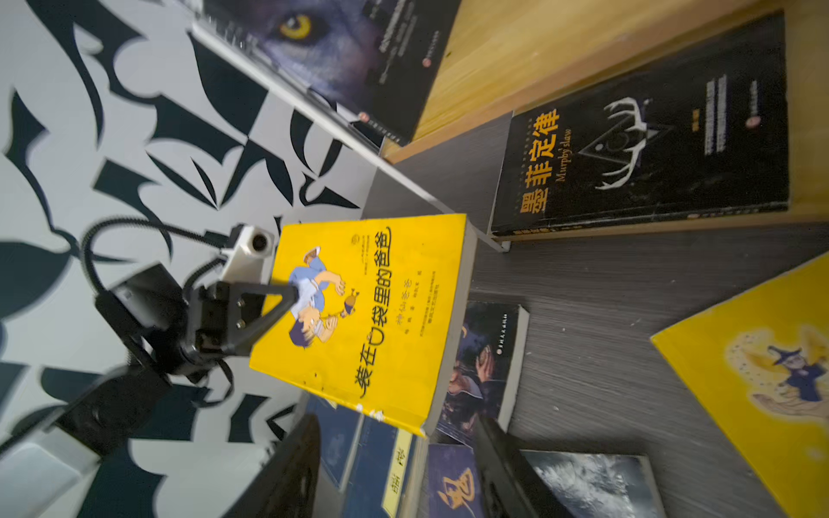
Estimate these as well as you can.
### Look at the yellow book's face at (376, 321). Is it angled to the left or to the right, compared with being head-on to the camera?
to the left

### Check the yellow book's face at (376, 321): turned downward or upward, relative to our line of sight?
upward

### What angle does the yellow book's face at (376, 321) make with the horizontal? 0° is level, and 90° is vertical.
16°

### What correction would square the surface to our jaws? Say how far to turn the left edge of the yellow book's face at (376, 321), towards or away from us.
turn it 33° towards us

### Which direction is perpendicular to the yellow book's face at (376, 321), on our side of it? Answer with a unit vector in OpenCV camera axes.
x=-0.49, y=-0.40, z=-0.78

